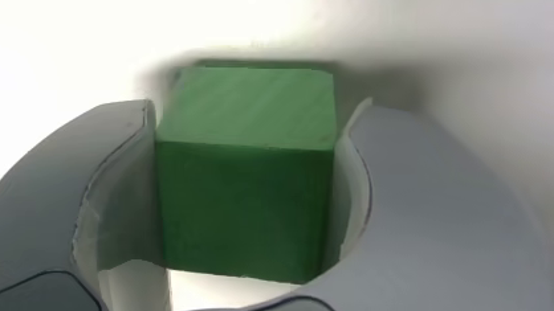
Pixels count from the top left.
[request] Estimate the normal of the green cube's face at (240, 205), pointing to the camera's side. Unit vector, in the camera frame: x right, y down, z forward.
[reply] (-0.01, 0.45, -0.89)
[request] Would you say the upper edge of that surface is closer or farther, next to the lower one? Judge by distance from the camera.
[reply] closer
